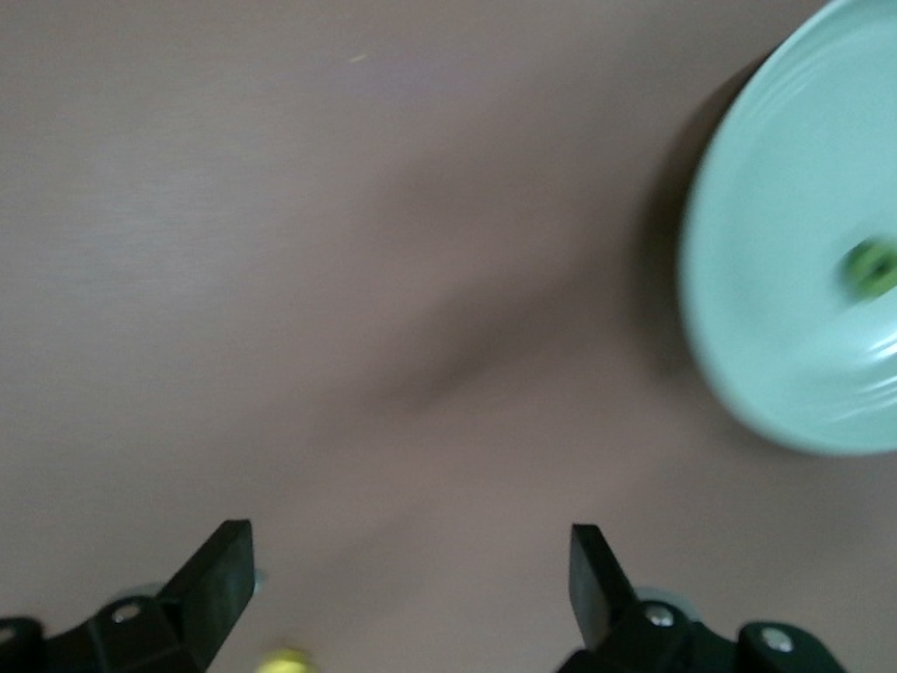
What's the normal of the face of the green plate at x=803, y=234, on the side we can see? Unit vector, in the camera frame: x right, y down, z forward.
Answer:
x=0.11, y=0.28, z=-0.95
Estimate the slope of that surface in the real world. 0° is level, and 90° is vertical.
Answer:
2 degrees.
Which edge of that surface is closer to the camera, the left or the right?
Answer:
Left.
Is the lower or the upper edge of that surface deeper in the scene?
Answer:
Lower.
